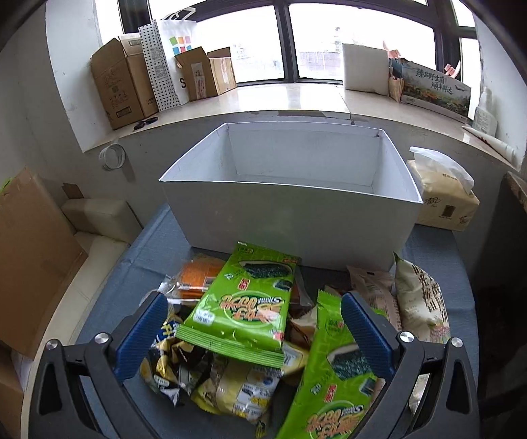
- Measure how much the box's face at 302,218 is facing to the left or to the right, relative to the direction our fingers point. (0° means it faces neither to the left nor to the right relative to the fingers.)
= left by 20°
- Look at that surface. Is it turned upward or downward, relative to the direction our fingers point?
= down
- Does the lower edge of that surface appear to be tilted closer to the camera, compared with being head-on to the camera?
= nope
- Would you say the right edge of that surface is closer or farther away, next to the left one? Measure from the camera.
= closer
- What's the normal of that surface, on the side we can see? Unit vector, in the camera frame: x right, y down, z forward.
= [-0.25, 0.69, -0.68]
